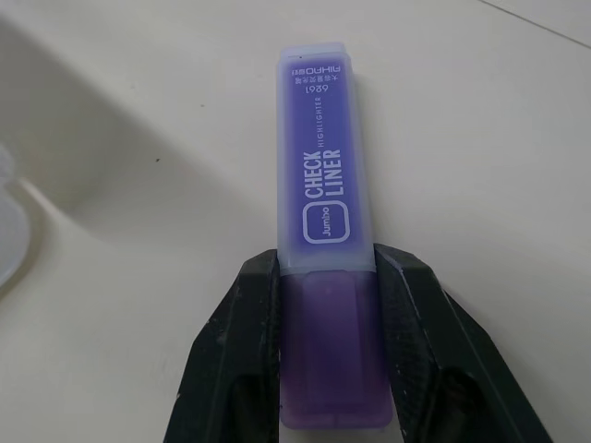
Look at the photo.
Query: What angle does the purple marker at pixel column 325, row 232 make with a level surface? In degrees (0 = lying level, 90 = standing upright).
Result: 0 degrees
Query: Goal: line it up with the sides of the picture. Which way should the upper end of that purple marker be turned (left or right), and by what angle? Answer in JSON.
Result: {"turn": "right", "degrees": 3}
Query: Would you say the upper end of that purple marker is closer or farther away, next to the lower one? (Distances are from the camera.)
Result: farther away
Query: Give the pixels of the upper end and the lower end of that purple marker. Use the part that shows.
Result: column 314, row 45 and column 335, row 427
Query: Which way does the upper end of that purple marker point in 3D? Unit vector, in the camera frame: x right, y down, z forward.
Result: (-0.02, -0.92, 0.39)
